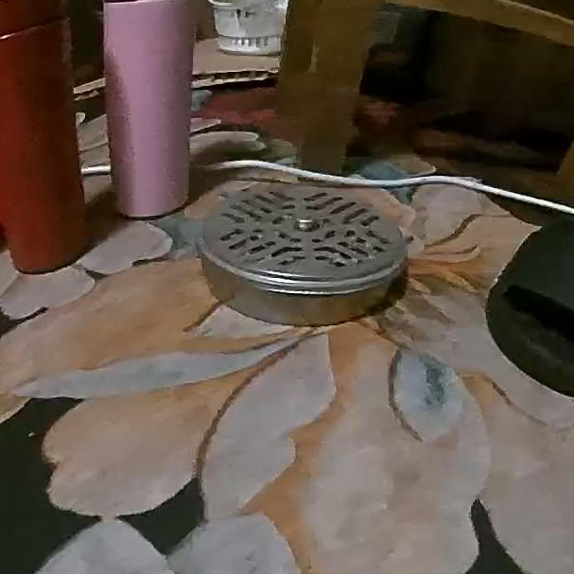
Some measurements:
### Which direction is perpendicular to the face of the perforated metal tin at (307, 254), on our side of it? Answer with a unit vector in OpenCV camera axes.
x=0.07, y=-0.80, z=-0.59

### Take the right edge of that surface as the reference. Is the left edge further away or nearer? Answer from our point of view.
Nearer.

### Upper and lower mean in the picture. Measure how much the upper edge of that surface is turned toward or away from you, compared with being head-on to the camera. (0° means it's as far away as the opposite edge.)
57 degrees away.

